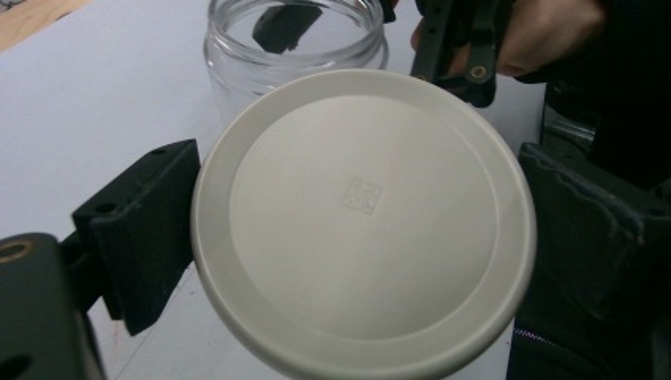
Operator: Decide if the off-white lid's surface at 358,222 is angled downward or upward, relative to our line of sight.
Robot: Up.
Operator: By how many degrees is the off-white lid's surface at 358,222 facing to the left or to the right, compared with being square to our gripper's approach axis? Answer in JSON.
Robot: {"direction": "left", "degrees": 2}
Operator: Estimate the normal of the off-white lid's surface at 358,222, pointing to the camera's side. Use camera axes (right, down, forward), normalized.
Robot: (-0.03, -0.38, -0.93)
